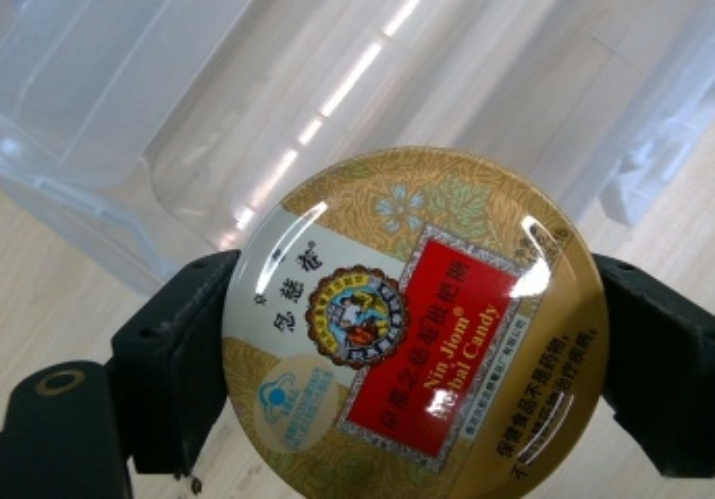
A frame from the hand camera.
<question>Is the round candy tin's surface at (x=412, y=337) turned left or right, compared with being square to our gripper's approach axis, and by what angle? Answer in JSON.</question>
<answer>{"direction": "left", "degrees": 2}</answer>
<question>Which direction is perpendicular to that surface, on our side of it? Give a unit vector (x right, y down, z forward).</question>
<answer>[-0.05, 0.05, -1.00]</answer>
